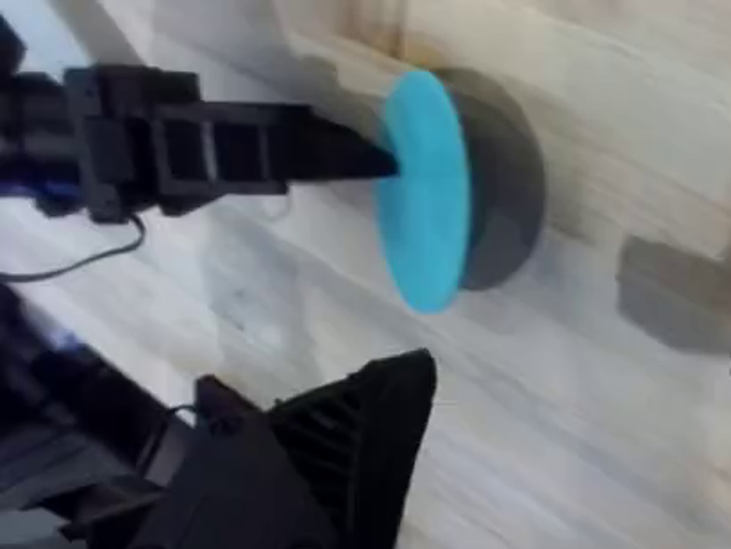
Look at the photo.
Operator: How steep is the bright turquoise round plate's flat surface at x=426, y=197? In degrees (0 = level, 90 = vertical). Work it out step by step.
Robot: Normal (right, down, forward): x=-0.94, y=0.10, z=-0.33
Up: x=-0.71, y=0.26, z=-0.65
Result: 24 deg
